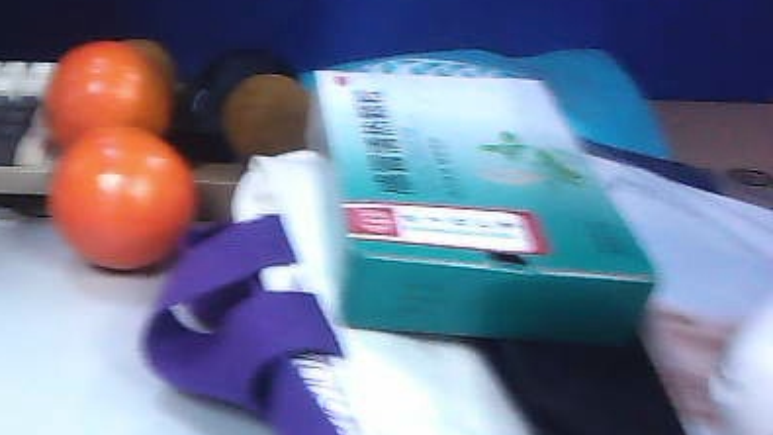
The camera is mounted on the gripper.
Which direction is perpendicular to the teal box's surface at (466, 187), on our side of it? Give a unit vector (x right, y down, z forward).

x=0.16, y=-0.81, z=-0.57

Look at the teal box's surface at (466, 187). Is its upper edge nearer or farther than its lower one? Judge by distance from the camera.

farther

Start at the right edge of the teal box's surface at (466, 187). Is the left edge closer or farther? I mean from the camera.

closer

